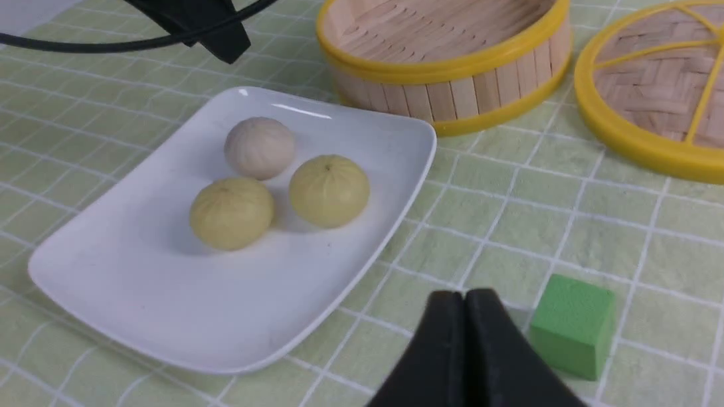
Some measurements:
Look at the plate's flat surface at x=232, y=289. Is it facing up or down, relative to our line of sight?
up
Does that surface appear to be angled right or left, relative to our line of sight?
left
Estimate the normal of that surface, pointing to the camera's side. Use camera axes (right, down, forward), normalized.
x=-0.25, y=-0.69, z=-0.68
